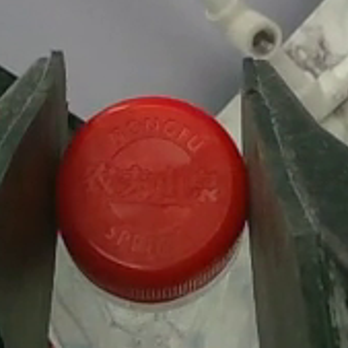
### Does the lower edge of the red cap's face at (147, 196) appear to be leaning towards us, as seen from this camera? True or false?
True

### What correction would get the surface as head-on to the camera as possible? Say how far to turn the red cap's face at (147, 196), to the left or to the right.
Turn it right by 3 degrees

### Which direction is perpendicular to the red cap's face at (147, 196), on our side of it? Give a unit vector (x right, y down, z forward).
x=-0.01, y=-0.37, z=-0.93

